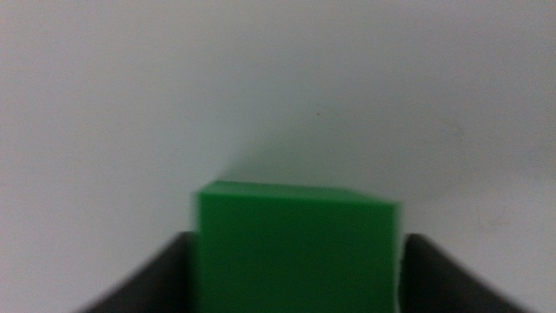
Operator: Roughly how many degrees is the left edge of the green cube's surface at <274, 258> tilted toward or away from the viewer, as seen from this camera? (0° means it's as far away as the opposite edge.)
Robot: 2° toward
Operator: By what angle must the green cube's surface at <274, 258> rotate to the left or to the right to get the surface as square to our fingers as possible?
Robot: turn it 2° left
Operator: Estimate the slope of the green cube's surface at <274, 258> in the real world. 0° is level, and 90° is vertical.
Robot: 4°
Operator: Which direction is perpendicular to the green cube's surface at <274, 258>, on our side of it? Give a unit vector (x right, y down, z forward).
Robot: [0.04, -0.02, -1.00]
